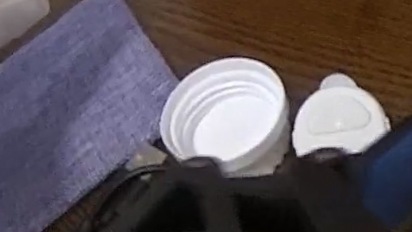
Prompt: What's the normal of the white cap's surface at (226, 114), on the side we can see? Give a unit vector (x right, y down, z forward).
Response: (-0.38, -0.59, -0.71)

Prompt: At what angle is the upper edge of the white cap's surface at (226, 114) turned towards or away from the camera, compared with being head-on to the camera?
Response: 39 degrees away from the camera

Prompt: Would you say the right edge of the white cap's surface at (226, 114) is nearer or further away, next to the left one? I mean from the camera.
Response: nearer

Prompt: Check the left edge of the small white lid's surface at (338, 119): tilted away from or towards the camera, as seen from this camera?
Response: away from the camera

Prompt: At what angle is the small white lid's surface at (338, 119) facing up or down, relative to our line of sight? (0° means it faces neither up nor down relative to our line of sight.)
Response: 28 degrees up

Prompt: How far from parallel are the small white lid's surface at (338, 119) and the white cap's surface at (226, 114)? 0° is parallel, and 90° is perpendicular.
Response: 9 degrees

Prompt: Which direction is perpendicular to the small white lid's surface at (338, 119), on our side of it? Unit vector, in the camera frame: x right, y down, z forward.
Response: (-0.44, -0.46, -0.77)

